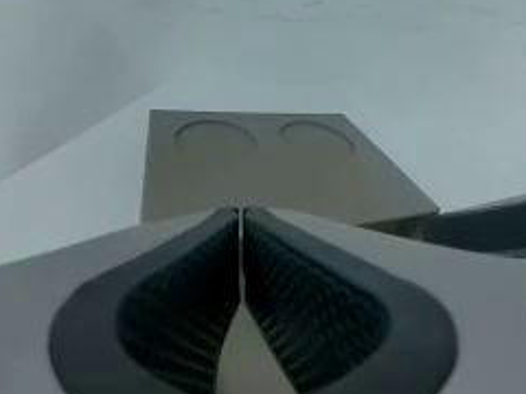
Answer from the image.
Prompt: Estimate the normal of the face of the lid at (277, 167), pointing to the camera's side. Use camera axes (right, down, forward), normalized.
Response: [0.16, -0.74, -0.65]

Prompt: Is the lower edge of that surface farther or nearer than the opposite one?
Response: nearer

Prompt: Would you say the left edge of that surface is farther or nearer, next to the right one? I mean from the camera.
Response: nearer

